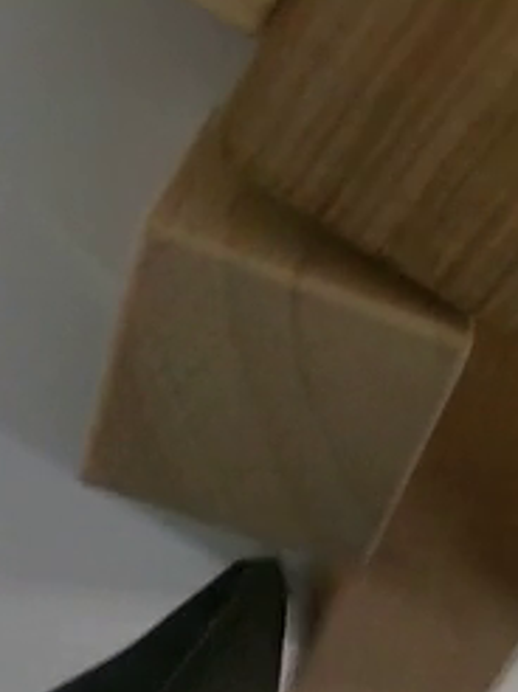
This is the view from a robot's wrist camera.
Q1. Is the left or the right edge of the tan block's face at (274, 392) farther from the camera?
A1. the left edge

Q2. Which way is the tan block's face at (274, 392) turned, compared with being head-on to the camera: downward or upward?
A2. downward

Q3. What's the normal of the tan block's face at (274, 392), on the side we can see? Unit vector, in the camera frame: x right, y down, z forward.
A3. [-0.22, 0.50, -0.84]

